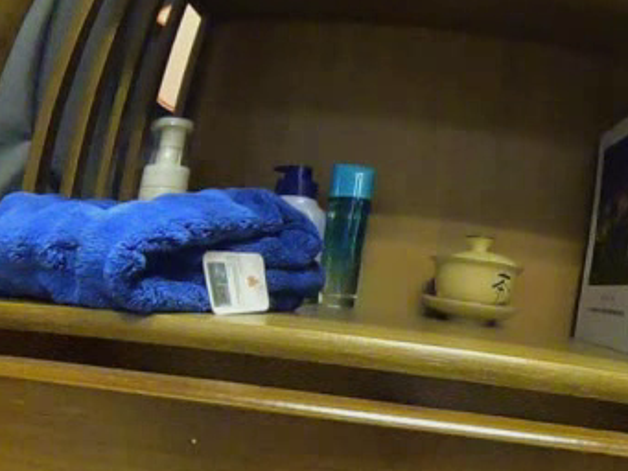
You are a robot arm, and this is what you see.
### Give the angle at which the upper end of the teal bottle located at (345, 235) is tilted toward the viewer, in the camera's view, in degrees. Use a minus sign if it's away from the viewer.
0

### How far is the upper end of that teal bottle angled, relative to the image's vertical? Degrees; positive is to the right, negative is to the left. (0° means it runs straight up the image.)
7

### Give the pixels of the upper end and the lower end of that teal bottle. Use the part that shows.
(354, 163) and (337, 307)

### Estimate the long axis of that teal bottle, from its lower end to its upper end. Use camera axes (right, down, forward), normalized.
[0.09, -1.00, 0.00]

